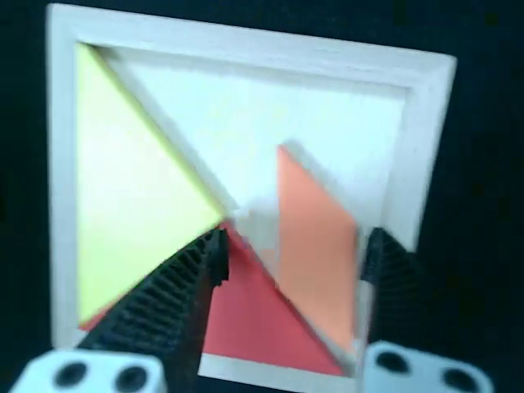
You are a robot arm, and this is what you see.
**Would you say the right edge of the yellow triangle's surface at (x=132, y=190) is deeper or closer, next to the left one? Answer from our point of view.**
Closer

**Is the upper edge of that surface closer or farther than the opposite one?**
Closer

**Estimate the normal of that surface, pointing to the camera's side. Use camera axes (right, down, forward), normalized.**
[-0.09, 0.29, -0.95]

